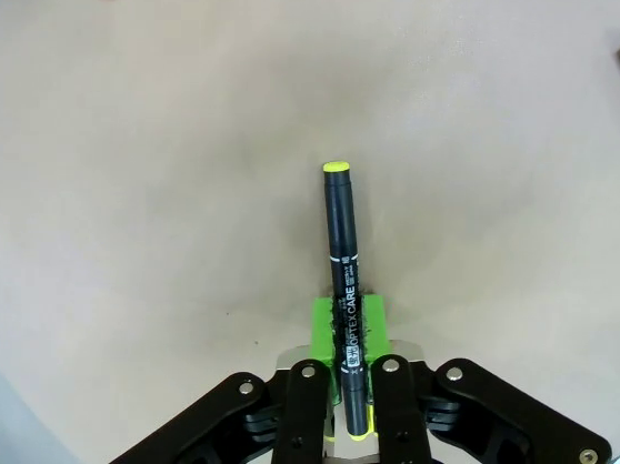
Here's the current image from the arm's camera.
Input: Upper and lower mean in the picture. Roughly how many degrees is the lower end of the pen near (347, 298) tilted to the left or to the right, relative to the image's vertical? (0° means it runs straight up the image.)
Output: to the right by 4 degrees
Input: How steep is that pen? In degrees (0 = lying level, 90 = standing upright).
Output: 14 degrees
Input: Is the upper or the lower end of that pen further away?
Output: the lower end
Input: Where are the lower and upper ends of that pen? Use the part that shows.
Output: (356, 435) and (337, 161)
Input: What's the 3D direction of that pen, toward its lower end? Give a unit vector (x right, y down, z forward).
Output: x=0.08, y=0.99, z=0.10
